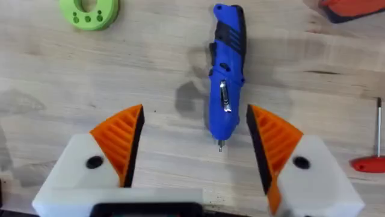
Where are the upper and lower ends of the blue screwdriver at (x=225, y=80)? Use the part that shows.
(x=231, y=4) and (x=220, y=151)
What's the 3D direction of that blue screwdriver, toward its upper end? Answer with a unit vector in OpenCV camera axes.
[0.06, -0.99, -0.16]
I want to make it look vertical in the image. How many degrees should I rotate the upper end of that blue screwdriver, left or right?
Turn it 4° left
